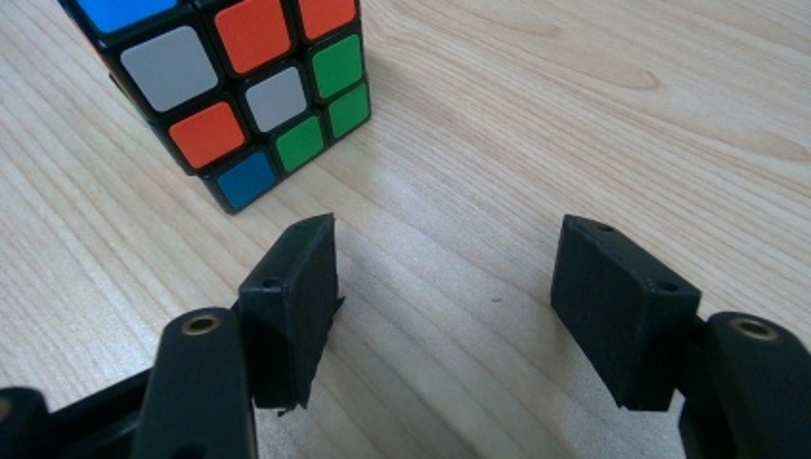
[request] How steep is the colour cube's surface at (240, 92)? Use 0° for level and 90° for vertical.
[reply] 84°
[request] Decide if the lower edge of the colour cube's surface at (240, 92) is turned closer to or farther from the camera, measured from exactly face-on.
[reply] farther from the camera
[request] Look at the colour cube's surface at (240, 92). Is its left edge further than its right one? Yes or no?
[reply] no
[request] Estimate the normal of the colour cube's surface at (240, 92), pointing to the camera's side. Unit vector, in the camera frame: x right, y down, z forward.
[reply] x=0.71, y=0.55, z=-0.44
